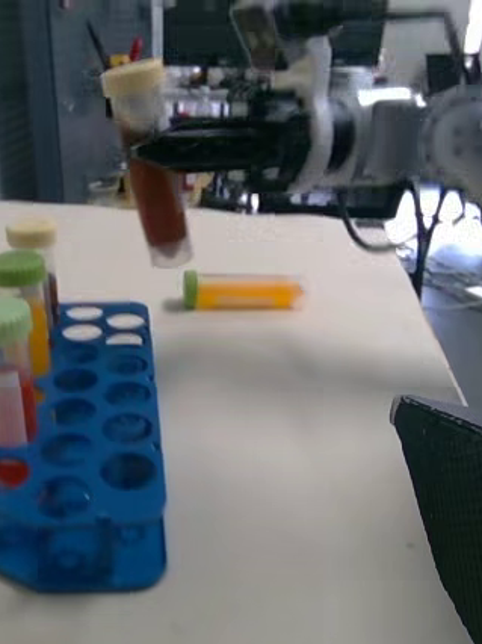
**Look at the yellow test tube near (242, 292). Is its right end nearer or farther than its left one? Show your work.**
Ends: right (303, 293); left (183, 292)
Axis, left to right (right, down, forward): [0.97, 0.01, 0.24]
Result: Farther.

